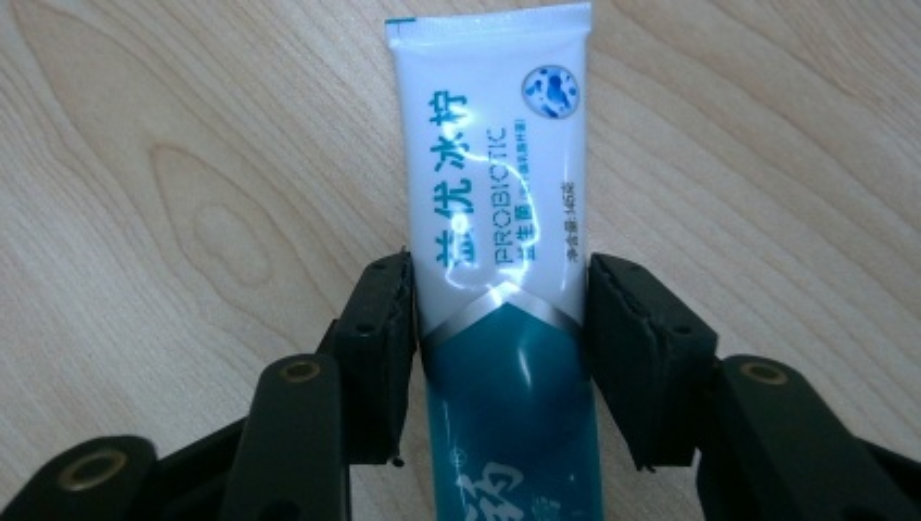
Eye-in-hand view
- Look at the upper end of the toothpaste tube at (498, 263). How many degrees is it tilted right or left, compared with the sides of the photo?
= 3° left
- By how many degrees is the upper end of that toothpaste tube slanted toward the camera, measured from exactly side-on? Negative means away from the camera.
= -6
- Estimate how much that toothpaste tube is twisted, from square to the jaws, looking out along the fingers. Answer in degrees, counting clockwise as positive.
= -3
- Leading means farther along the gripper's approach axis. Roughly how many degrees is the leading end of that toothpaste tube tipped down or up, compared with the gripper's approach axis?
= 67° up
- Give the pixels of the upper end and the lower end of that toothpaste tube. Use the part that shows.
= (485, 10) and (512, 520)
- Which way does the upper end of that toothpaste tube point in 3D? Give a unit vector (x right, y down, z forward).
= (-0.05, -1.00, 0.09)
